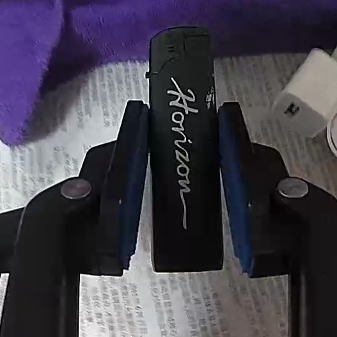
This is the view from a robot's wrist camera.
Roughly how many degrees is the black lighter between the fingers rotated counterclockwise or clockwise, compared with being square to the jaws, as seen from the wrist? Counterclockwise by 4°.
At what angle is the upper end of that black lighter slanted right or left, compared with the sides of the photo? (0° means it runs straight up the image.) Left by 3°.
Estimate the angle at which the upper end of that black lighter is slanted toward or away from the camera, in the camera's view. Away by 7°.
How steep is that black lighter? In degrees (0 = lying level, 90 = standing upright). 7°.
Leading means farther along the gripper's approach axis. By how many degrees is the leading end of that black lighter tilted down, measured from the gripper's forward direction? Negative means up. -48
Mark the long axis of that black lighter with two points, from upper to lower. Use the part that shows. (177, 27) and (192, 271)
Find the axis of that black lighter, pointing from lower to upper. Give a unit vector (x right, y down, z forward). x=-0.05, y=-1.00, z=0.07
